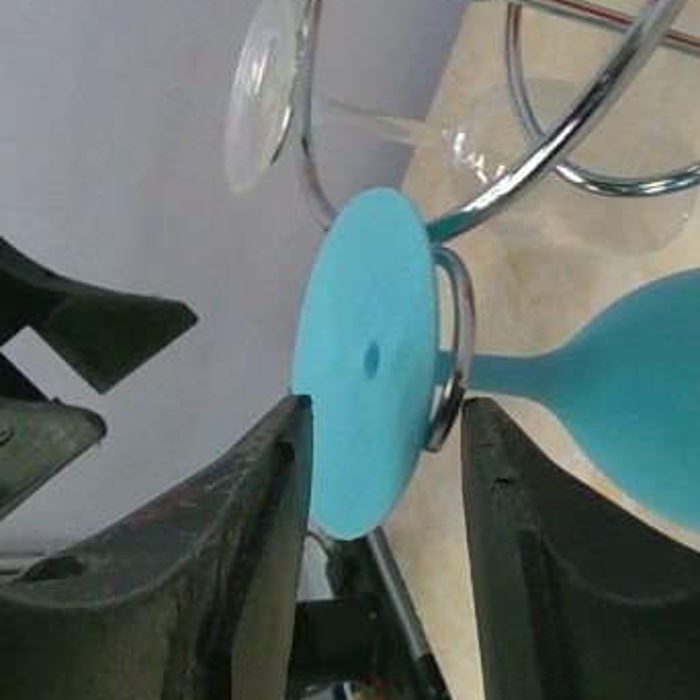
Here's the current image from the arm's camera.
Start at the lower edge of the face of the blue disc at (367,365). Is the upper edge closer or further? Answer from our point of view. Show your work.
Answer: Normal (right, down, forward): [-0.90, -0.12, -0.42]
Result: Further.
